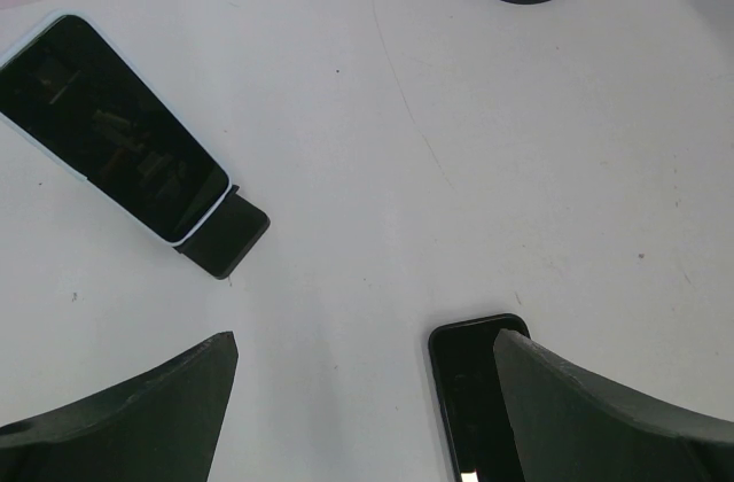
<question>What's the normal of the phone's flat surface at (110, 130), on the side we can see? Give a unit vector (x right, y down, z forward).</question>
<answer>[0.70, 0.32, -0.64]</answer>
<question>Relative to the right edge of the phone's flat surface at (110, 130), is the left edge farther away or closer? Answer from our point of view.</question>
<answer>Closer.</answer>
